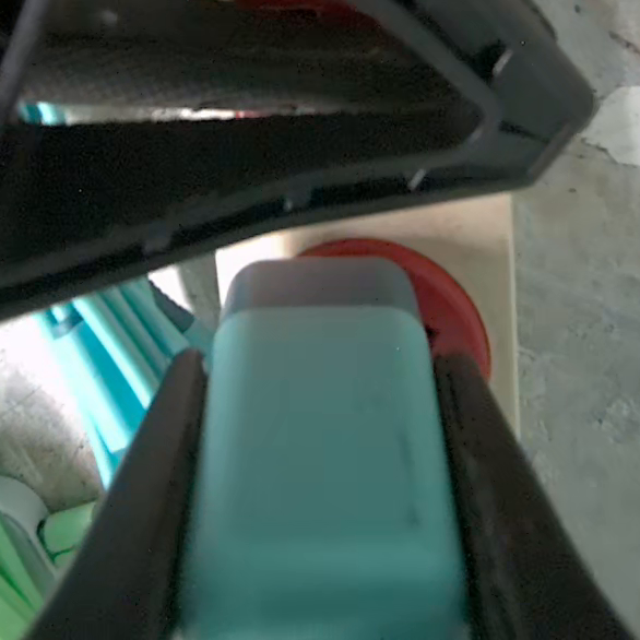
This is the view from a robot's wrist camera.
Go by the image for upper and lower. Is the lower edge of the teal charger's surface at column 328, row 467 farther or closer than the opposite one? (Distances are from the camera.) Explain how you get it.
Normal (right, down, forward): [-0.04, -0.70, -0.71]
Result: Closer.
